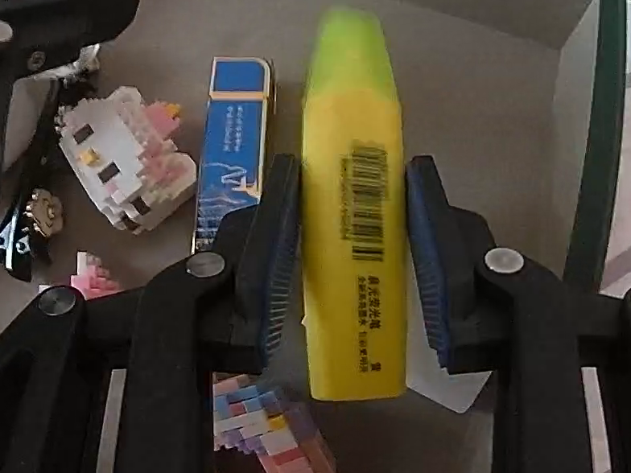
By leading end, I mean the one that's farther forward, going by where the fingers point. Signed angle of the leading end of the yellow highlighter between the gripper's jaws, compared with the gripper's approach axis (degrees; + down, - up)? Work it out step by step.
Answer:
Ends: upper x=351, y=8; lower x=358, y=399
Axis, lower to upper (right, down, forward): x=0.00, y=-1.00, z=0.05
Fingers: x=0.06, y=-0.60, z=0.80
Result: -50
